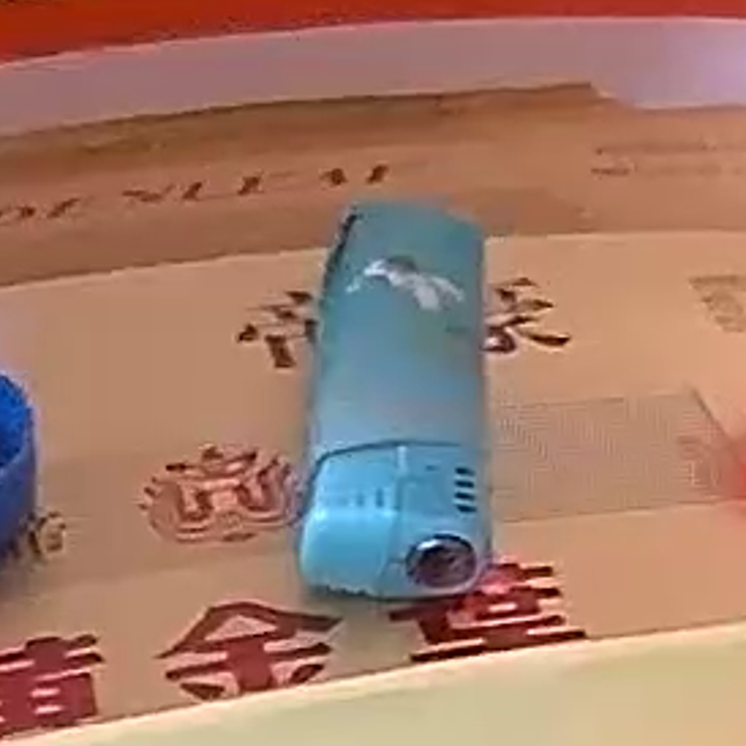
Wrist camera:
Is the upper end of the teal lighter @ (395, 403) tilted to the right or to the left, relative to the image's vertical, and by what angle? 2° right
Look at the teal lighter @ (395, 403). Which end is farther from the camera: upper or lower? upper
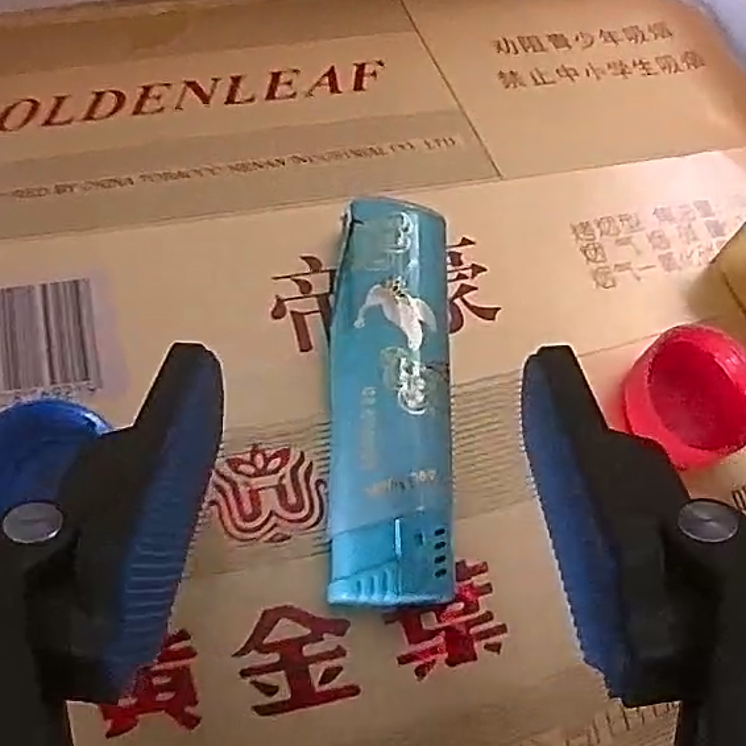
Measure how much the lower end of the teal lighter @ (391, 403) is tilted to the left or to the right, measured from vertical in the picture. 1° right
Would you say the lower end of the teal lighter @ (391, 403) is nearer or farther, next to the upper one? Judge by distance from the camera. nearer
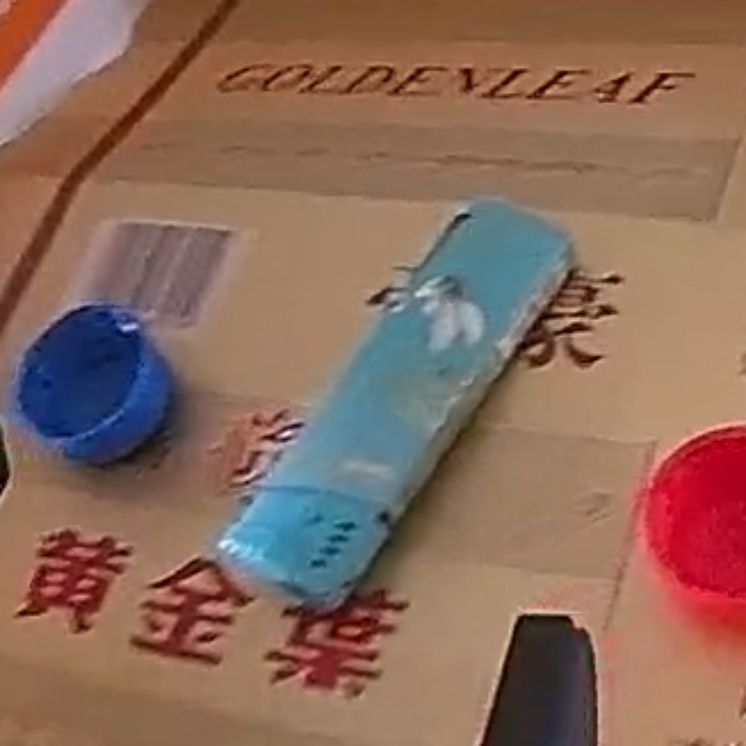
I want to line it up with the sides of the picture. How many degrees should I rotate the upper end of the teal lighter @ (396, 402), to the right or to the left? turn it 34° left
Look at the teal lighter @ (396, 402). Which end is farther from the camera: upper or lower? upper
